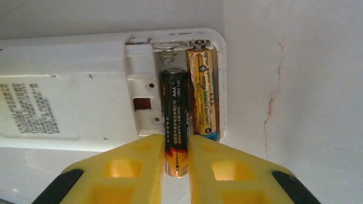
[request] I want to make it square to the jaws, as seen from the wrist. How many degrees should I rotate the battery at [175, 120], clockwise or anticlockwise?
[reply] Turn it clockwise by 1°
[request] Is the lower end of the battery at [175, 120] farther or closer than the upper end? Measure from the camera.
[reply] Farther
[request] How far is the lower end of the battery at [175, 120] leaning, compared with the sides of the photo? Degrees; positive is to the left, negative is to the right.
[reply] -1
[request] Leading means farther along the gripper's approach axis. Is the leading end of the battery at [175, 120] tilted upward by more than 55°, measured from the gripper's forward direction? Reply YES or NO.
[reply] YES
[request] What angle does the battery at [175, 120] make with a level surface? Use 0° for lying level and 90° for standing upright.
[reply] 10°
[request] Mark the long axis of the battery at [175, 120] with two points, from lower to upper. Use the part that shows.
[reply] [176, 177] and [175, 68]
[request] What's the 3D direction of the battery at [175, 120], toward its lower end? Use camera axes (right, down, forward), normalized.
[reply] x=0.01, y=0.94, z=0.35
